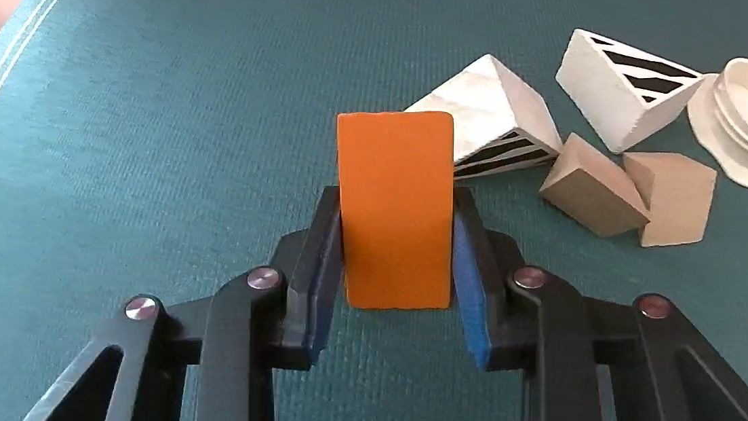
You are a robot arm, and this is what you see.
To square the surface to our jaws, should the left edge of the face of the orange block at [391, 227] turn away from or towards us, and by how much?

Turn it towards us by 1°

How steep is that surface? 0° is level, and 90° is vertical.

45°

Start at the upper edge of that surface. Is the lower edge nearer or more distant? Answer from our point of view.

More distant

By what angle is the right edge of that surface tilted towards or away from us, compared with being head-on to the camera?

Towards by 2°

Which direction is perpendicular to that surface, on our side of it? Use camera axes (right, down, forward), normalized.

(-0.07, 0.38, -0.92)

